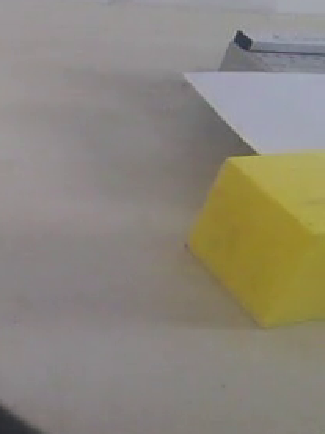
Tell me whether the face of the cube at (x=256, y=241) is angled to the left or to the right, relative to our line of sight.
Left
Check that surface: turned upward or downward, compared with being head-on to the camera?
Down
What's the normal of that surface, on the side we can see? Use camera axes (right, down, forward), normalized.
x=-0.77, y=0.13, z=-0.63
